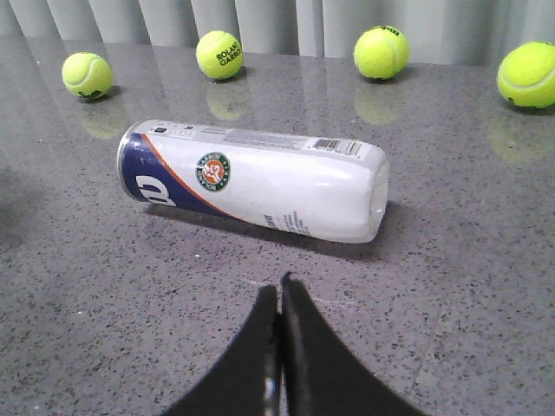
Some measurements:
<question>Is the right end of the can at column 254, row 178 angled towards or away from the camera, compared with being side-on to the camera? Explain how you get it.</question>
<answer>Ends: right column 386, row 201; left column 117, row 155
Axis, left to right (right, down, forward): x=0.92, y=0.18, z=-0.36
Result: towards</answer>
